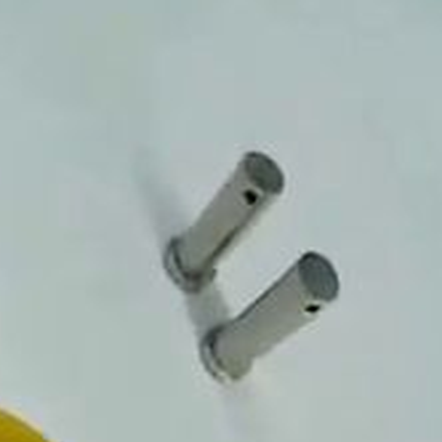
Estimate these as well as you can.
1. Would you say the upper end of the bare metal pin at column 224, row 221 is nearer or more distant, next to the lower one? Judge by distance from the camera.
nearer
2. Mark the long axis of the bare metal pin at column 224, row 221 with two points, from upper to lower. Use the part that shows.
column 274, row 162 and column 172, row 278
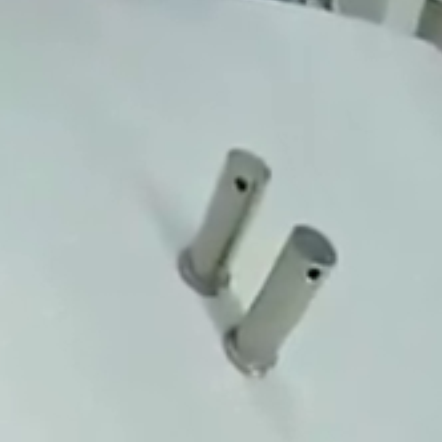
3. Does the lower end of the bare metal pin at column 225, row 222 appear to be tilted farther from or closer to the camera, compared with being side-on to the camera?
farther from the camera
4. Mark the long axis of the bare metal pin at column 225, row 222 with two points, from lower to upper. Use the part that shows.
column 193, row 289 and column 254, row 155
